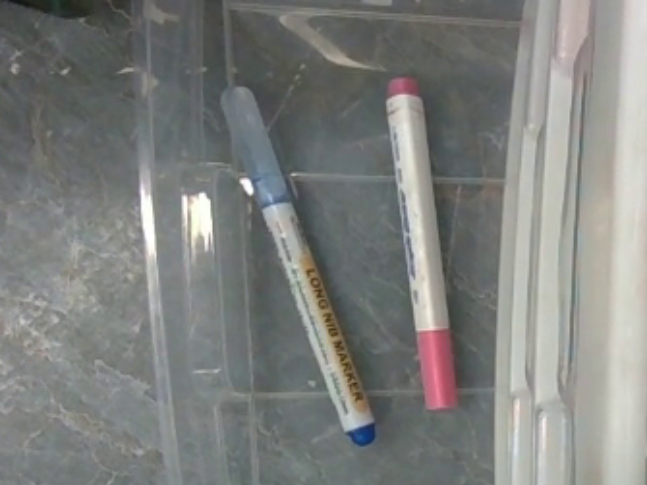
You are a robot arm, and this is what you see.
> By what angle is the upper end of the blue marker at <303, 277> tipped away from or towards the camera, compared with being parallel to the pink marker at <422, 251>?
towards by 2°
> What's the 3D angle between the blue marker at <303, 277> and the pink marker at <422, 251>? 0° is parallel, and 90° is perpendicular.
13°
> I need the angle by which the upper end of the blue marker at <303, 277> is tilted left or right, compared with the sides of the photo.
left by 21°
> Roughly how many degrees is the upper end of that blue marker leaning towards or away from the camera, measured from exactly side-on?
away by 6°
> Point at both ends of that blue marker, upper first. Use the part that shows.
<230, 88> and <367, 444>
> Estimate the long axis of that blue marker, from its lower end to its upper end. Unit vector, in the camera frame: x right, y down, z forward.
(-0.31, -0.94, 0.12)
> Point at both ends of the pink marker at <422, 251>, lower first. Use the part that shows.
<443, 409> and <401, 78>
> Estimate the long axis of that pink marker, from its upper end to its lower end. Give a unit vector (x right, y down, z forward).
(0.09, 0.98, -0.17)
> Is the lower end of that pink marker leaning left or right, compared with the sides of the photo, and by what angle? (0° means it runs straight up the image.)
right by 7°
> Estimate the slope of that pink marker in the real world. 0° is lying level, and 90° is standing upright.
1°
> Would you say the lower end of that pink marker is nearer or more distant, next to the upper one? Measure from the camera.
nearer
